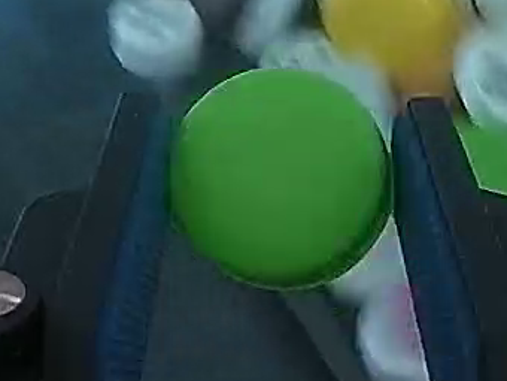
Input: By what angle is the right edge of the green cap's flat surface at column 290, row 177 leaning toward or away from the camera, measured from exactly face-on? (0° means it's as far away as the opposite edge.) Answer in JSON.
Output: {"direction": "toward", "degrees": 1}
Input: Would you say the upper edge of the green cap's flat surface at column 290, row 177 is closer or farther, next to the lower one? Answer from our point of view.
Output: farther
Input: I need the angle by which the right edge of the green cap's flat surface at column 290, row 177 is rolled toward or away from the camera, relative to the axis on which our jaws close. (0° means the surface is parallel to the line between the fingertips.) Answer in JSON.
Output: {"direction": "toward", "degrees": 3}
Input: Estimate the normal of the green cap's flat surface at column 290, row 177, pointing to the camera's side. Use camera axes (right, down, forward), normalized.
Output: (-0.06, -0.20, -0.98)
